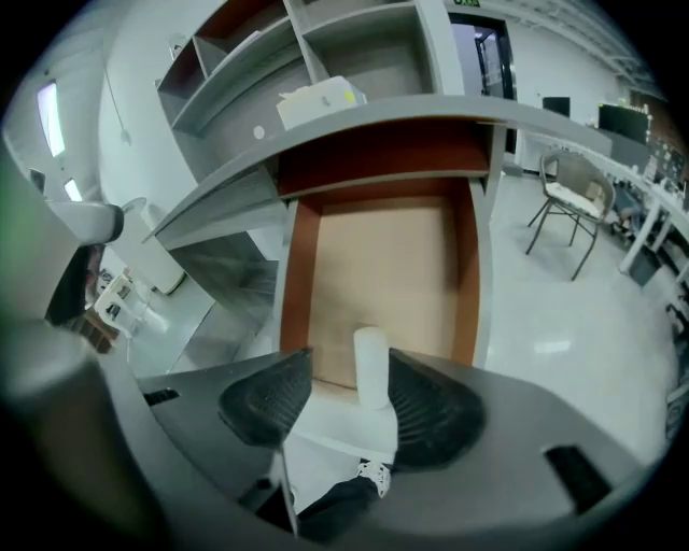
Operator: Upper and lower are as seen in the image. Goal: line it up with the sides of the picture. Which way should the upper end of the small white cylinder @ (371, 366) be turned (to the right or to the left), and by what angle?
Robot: Turn it 4 deg right
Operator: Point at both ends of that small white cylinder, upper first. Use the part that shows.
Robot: (368, 327) and (374, 409)
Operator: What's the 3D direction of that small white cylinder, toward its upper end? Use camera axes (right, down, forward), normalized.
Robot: x=-0.07, y=-0.98, z=0.21
